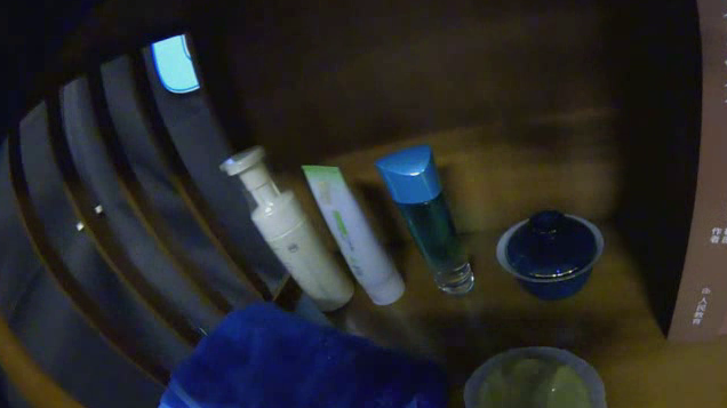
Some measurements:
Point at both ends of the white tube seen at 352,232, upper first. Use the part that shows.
315,161 and 393,301
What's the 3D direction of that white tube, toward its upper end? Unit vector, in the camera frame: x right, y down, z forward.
x=-0.39, y=-0.85, z=-0.36
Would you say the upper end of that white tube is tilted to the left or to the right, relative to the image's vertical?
to the left
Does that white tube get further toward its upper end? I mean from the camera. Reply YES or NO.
NO
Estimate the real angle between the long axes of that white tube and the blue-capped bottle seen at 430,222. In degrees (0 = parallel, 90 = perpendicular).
7°
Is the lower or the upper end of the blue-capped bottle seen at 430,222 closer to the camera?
the upper end
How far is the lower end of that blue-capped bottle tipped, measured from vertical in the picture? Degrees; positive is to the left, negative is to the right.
-24
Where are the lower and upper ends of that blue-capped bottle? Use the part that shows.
462,293 and 400,150
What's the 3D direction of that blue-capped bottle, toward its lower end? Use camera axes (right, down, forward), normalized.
x=0.40, y=0.79, z=0.47
